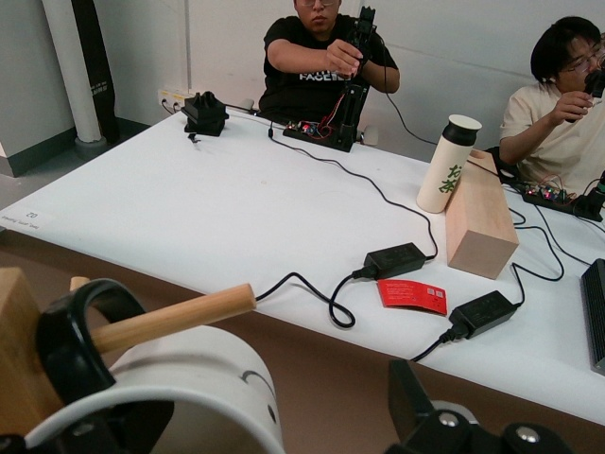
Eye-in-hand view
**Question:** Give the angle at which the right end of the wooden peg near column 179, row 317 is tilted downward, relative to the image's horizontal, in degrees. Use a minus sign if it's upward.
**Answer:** -17

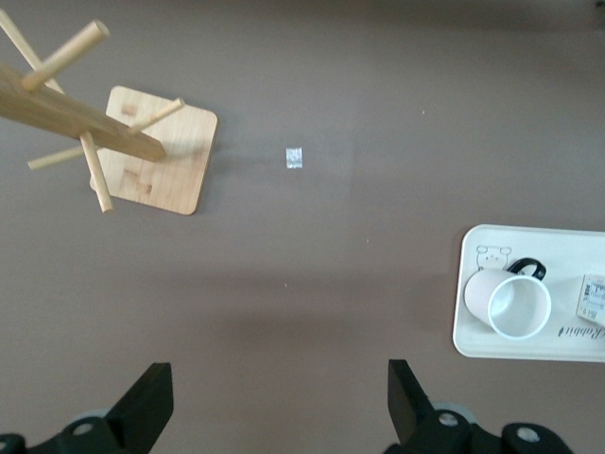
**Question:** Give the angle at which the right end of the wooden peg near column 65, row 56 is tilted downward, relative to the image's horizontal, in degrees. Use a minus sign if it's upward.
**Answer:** -38

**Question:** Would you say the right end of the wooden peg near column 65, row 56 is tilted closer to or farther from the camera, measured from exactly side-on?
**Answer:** closer

